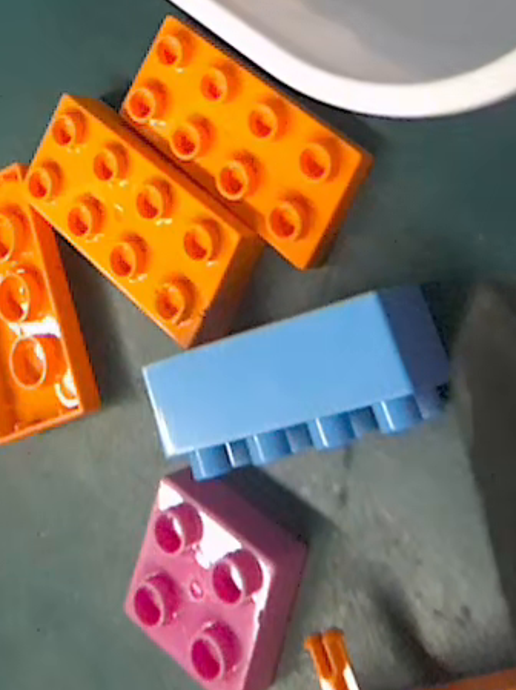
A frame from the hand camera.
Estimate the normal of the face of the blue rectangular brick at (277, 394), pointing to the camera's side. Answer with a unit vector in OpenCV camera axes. (-0.40, 0.10, -0.91)
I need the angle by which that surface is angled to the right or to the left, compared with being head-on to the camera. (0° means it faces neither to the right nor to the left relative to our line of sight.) 23° to the left
